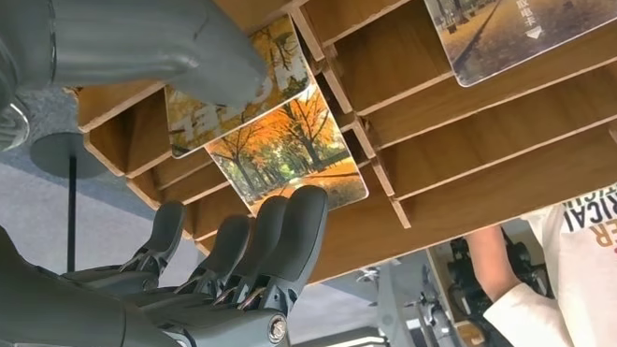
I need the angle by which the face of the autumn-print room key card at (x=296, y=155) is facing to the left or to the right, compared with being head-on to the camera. 6 degrees right
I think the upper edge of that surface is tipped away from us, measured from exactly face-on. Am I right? no
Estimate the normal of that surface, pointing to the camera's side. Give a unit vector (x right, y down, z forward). [0.12, 0.51, -0.85]
